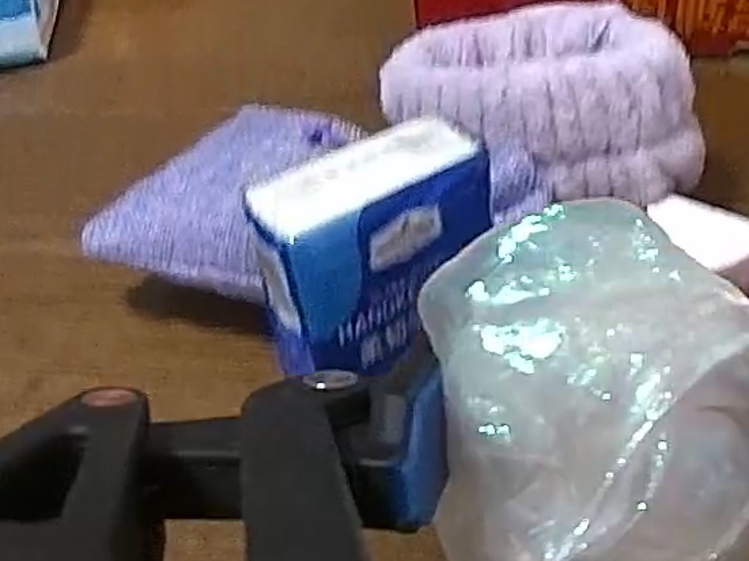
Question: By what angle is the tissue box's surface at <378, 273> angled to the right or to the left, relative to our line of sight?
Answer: 35° right.

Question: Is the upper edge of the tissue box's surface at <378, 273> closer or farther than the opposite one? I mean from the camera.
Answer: Closer.

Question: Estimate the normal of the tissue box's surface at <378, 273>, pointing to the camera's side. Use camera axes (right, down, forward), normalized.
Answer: x=0.52, y=0.38, z=-0.76

